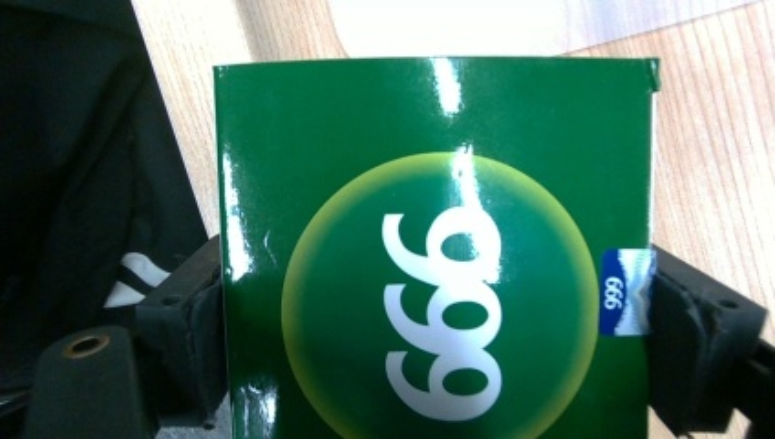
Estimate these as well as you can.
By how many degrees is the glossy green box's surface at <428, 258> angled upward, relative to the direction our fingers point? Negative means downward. 13
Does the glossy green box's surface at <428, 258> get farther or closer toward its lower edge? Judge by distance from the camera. Farther.
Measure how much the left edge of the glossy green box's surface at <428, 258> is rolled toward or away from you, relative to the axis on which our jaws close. 0 degrees.
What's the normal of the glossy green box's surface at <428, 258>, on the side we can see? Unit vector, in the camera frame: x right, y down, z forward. (0.00, 0.09, -1.00)
